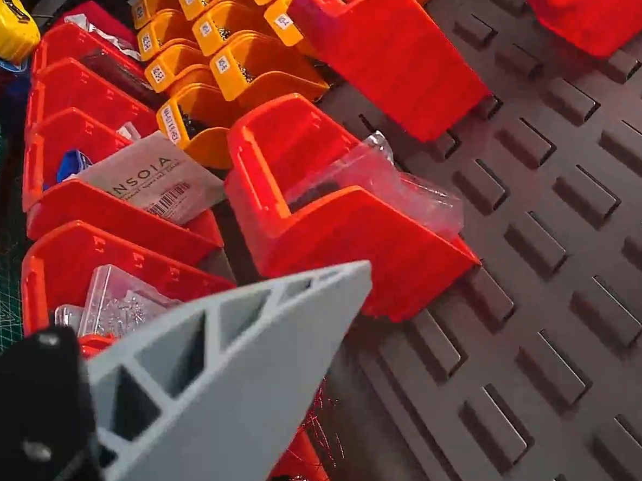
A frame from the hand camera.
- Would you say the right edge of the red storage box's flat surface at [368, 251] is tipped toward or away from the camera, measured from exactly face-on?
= Away from the camera.
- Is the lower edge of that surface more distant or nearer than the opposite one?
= More distant.
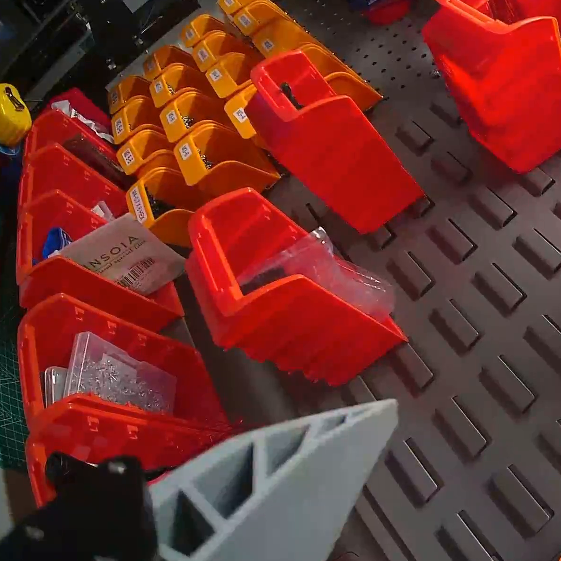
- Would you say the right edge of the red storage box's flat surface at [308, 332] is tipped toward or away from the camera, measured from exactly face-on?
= Away from the camera.
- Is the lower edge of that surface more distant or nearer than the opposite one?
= More distant.
